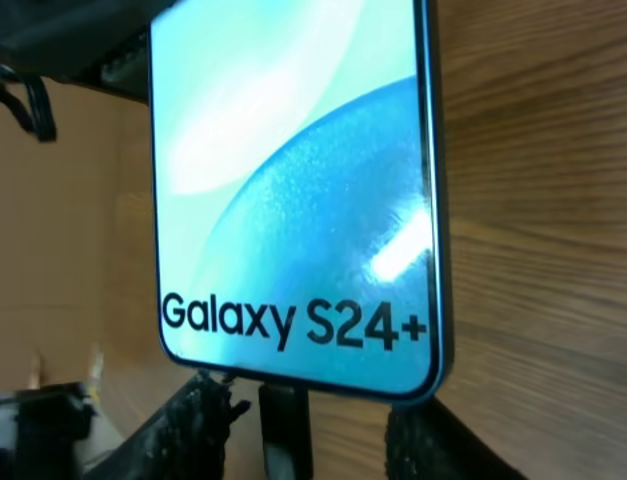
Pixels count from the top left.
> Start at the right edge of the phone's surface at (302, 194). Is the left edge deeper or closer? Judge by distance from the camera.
Deeper
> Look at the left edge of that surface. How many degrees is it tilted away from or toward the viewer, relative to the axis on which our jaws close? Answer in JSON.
{"direction": "away", "degrees": 32}
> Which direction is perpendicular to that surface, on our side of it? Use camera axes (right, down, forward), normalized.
x=-0.53, y=-0.01, z=-0.85
